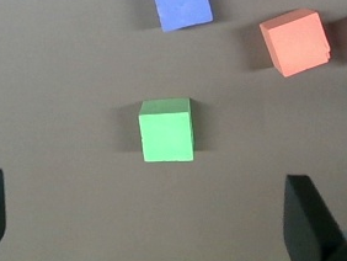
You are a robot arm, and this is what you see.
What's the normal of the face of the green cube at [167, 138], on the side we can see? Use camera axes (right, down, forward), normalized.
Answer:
(-0.04, 0.34, -0.94)
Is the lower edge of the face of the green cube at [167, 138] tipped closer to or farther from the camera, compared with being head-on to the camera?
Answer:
Farther.
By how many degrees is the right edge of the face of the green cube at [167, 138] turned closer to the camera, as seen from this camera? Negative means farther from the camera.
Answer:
3
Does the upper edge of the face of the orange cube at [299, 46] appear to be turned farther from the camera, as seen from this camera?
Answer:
Nope.
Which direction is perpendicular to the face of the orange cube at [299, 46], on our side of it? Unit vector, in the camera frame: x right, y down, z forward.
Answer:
(-0.02, 0.34, -0.94)
